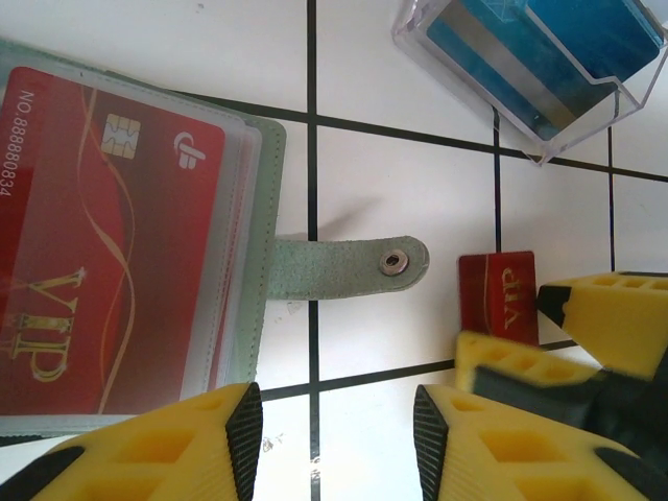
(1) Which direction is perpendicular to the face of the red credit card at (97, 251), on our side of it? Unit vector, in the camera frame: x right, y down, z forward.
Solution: x=0.46, y=-0.02, z=-0.89
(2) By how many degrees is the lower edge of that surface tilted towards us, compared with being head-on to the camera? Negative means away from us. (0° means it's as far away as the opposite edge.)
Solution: 1
